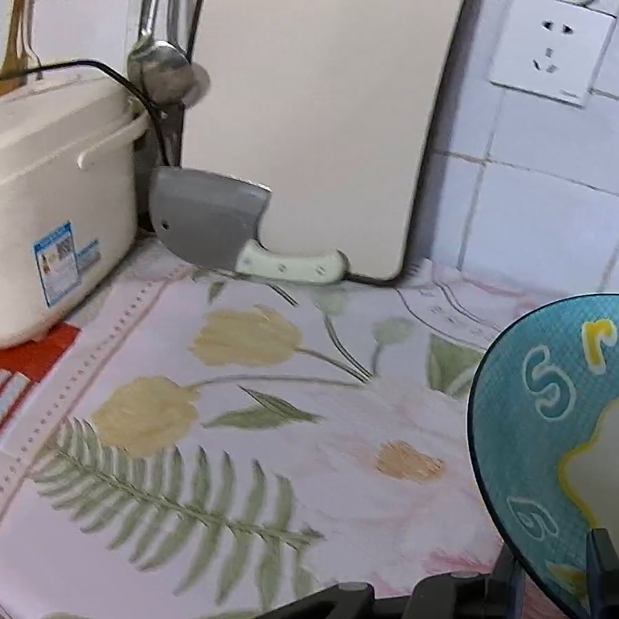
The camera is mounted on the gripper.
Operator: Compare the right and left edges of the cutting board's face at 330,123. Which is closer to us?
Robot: Right.
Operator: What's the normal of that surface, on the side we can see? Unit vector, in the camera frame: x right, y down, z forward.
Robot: (-0.40, 0.42, -0.82)
